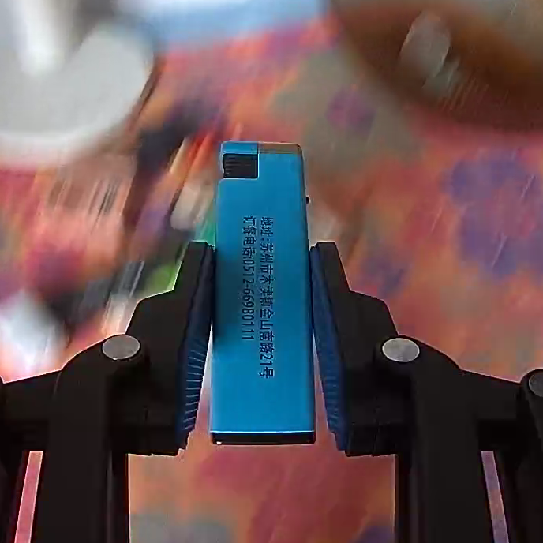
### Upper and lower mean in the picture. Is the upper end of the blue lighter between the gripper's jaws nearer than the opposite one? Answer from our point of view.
no

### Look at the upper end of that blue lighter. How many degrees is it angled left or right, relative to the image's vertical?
1 degree right

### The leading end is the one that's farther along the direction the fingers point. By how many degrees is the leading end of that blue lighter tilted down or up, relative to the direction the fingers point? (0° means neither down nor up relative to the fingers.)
36 degrees up

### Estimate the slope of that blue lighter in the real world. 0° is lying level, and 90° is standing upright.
8 degrees

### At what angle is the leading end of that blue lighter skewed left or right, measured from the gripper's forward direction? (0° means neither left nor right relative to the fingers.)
1 degree right

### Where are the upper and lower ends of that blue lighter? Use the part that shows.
<262, 142> and <259, 444>

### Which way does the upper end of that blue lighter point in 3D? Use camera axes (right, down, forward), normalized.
[0.00, -0.93, 0.37]

